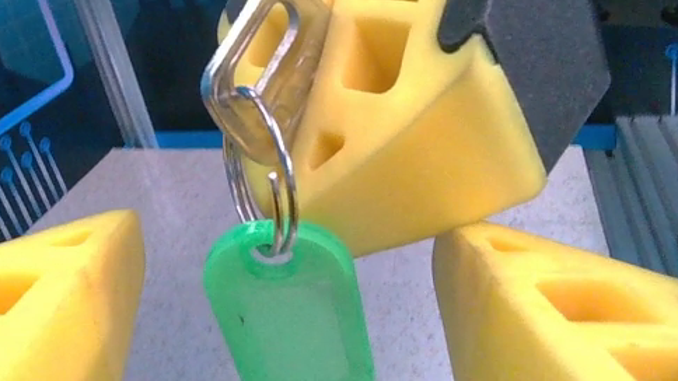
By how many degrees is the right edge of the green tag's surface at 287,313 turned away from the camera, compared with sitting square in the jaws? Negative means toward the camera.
-2

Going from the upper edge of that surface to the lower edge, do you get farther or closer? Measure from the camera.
Farther

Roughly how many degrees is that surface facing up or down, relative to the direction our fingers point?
0 degrees

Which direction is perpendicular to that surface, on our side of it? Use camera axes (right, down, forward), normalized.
[0.04, 0.67, -0.74]

